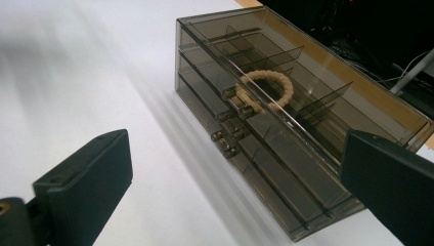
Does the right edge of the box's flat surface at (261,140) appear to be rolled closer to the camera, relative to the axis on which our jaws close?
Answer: Yes.
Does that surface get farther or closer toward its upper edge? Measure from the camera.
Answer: Closer.
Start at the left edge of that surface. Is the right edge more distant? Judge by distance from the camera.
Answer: No.
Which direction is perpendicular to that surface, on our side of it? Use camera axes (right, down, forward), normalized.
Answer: [-0.80, 0.34, -0.49]
